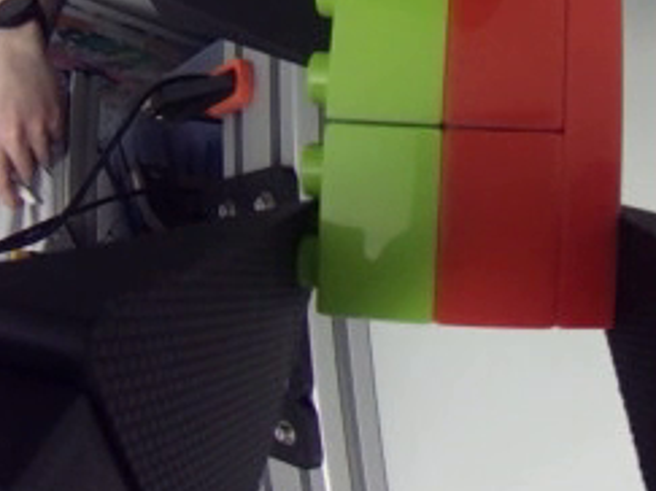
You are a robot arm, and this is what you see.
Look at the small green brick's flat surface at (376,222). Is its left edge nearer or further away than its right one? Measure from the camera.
Further away
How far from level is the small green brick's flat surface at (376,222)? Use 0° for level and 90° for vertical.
37°
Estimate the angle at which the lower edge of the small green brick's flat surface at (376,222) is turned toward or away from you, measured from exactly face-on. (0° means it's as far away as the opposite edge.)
Away by 5°
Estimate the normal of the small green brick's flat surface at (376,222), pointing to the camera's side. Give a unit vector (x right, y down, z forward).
(-0.27, 0.13, -0.96)
